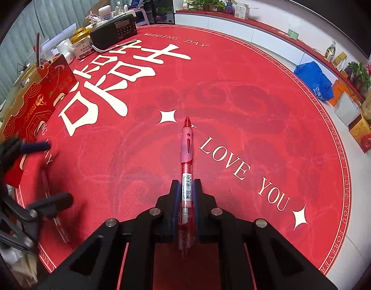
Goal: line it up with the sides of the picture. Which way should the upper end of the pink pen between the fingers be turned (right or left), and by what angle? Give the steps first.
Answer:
Ends: upper (x=187, y=116); lower (x=186, y=249)
Result: turn it 1 degree left
